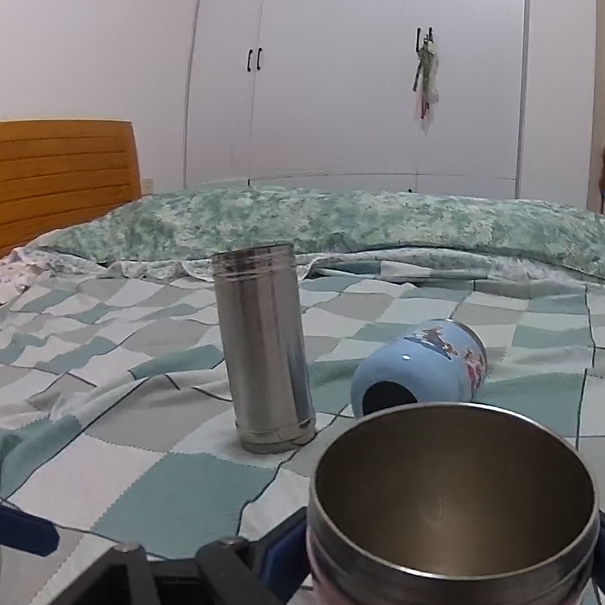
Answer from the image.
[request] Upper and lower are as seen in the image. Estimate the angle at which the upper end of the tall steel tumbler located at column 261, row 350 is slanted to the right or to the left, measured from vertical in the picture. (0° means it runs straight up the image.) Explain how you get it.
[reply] Ends: upper column 248, row 248; lower column 280, row 451
Result: To the left by 9 degrees.
